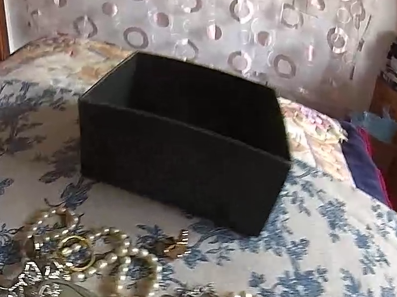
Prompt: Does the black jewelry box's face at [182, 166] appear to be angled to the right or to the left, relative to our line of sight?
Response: left

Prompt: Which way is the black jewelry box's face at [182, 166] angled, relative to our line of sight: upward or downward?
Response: down

